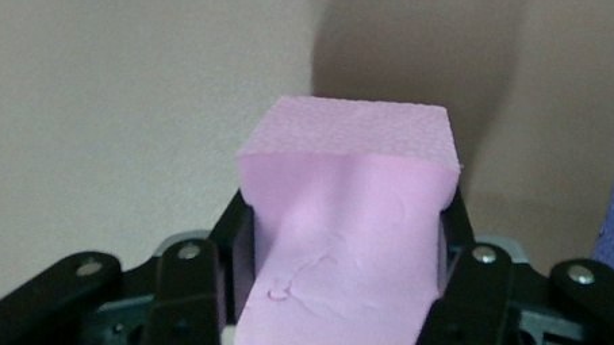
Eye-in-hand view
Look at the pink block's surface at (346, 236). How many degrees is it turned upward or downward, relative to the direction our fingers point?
2° downward

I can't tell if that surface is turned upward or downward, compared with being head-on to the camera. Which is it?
downward

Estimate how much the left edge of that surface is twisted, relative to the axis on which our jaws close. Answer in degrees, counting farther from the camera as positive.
1

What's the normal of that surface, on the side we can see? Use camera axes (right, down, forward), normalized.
x=-0.15, y=0.39, z=-0.91

